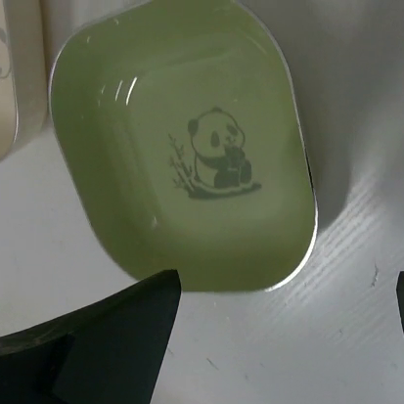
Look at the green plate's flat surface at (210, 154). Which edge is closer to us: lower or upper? upper
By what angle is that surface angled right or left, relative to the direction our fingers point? left by 20 deg
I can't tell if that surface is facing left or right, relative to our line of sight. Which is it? left
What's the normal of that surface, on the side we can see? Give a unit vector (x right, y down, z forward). [-0.52, 0.30, -0.80]
